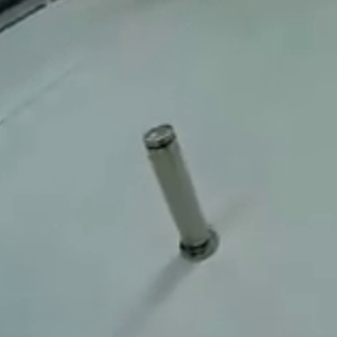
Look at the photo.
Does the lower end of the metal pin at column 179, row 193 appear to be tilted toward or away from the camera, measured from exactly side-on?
away
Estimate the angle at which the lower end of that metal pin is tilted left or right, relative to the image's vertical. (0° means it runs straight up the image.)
right by 21°
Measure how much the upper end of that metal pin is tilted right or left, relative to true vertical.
0°
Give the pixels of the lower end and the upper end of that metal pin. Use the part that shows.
column 205, row 257 and column 155, row 127
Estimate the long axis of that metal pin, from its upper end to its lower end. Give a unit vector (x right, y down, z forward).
x=0.31, y=0.78, z=0.54
